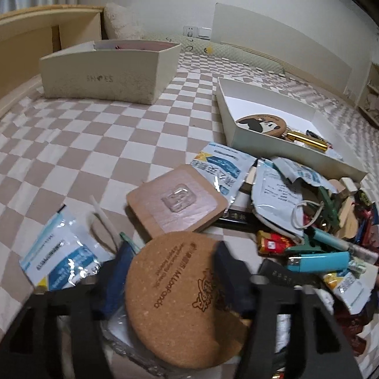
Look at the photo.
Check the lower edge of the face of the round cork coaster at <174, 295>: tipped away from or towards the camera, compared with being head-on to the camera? Towards.
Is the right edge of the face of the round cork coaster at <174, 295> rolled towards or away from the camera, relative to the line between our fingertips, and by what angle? 2 degrees away.
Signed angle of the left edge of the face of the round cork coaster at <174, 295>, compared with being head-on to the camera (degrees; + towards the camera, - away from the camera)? 4
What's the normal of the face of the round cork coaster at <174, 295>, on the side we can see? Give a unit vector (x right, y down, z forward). (0.13, -0.73, -0.67)
